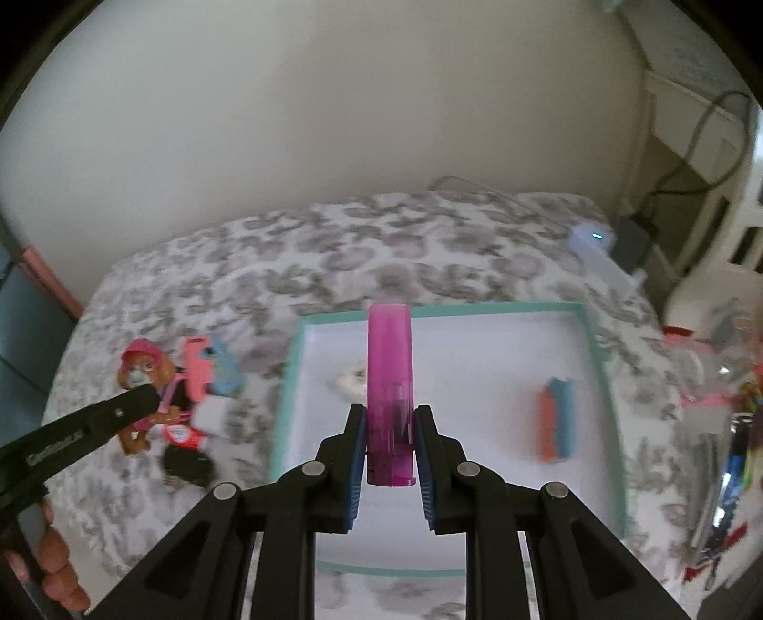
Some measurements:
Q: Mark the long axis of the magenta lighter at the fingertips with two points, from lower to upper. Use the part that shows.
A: (389, 487) and (389, 304)
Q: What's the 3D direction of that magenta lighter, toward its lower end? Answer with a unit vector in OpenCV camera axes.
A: (-0.01, 0.89, -0.46)
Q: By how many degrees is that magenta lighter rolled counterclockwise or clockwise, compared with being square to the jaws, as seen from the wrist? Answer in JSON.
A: {"direction": "none", "degrees": 0}
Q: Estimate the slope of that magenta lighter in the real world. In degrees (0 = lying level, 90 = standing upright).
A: 9 degrees
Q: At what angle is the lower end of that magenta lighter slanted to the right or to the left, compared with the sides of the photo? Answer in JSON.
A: {"direction": "none", "degrees": 0}
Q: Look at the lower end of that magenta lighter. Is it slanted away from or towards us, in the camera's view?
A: Towards
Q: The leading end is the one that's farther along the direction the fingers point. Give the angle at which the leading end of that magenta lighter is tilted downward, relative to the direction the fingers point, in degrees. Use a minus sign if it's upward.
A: -53
